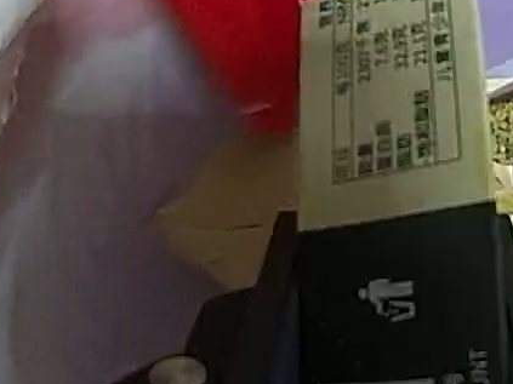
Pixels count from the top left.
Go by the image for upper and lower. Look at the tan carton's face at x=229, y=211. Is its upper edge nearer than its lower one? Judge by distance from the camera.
Nope
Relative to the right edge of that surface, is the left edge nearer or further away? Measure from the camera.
Further away
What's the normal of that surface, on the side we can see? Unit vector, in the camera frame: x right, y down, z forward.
(-0.25, -0.28, -0.93)
